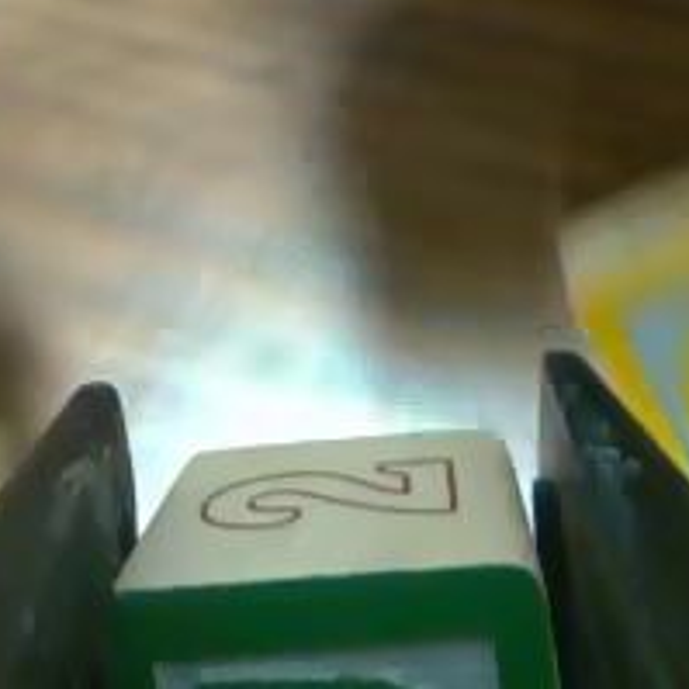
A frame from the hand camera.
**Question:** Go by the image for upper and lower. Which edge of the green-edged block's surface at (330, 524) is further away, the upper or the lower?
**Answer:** upper

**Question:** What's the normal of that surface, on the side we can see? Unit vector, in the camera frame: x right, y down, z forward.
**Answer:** x=-0.07, y=-0.97, z=-0.24

